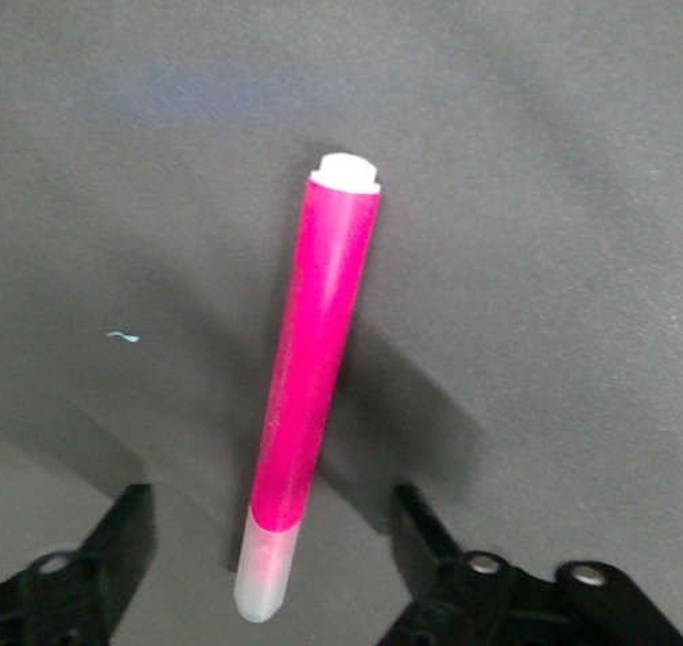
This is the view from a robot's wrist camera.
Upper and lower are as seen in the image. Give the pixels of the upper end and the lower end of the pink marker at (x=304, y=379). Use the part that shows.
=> (x=349, y=154) and (x=254, y=621)
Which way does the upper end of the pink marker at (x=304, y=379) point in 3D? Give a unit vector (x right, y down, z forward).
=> (0.20, -0.91, -0.37)
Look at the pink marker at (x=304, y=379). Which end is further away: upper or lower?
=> The lower end.
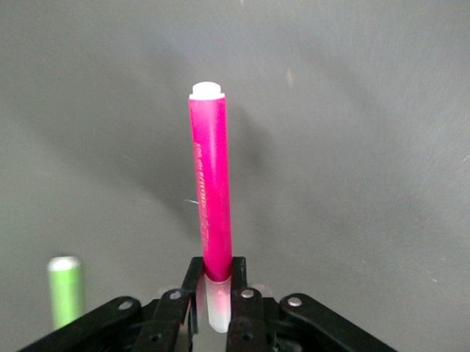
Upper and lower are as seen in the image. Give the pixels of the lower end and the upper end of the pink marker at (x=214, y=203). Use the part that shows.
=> (x=220, y=332) and (x=207, y=82)
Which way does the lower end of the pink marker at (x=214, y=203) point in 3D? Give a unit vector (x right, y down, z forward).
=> (0.01, 0.91, 0.41)
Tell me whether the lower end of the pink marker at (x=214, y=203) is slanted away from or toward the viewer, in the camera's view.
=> Away from the viewer.
